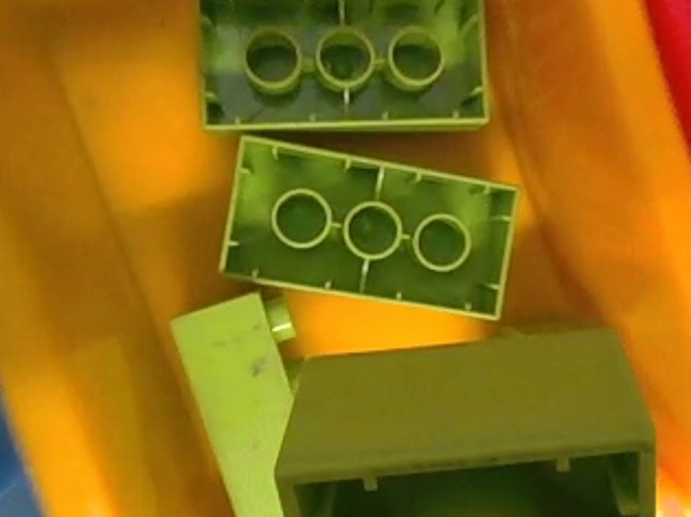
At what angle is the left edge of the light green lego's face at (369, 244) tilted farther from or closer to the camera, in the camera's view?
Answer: 3° closer to the camera.
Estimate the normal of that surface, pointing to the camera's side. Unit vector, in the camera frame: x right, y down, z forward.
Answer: (0.02, 0.02, -1.00)
